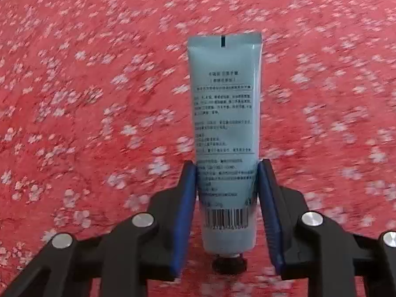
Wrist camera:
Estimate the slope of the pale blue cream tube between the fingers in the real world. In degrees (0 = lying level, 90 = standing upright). 47 degrees
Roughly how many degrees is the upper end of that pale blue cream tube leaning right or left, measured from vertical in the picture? left by 3 degrees
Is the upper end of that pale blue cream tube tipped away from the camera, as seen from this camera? no
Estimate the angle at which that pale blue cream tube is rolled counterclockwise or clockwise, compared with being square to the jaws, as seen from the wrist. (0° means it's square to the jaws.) counterclockwise by 3 degrees
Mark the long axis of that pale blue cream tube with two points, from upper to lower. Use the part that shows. (x=220, y=33) and (x=233, y=272)
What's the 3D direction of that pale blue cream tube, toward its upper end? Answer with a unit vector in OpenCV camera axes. x=-0.07, y=-0.97, z=-0.24
